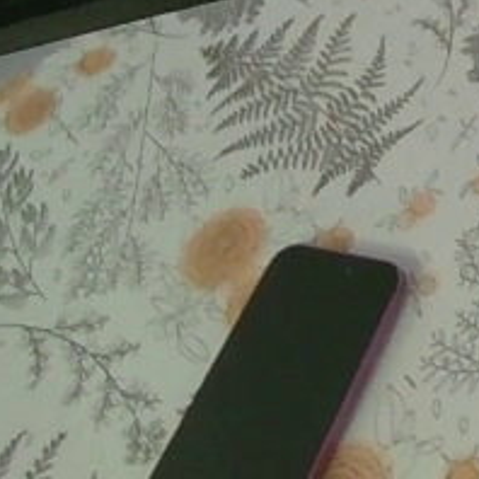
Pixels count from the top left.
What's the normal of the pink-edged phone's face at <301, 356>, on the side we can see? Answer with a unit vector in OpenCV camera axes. (-0.52, -0.43, -0.74)
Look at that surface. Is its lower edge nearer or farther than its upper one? nearer
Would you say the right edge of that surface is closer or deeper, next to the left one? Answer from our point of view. closer
